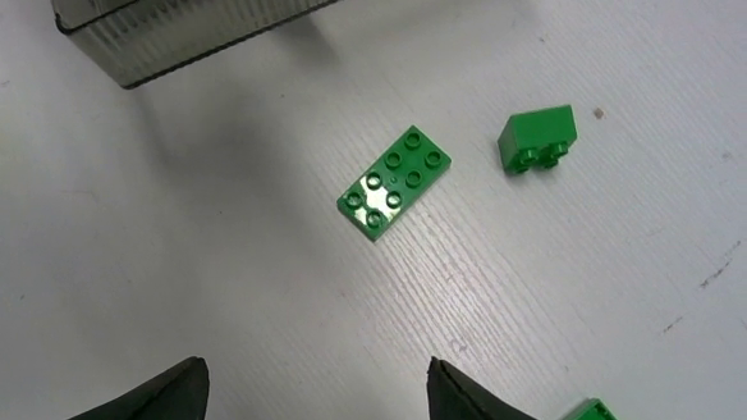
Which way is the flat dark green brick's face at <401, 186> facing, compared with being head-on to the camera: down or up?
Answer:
up
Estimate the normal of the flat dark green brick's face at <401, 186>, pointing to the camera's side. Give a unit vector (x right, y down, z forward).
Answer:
x=-0.07, y=-0.28, z=-0.96
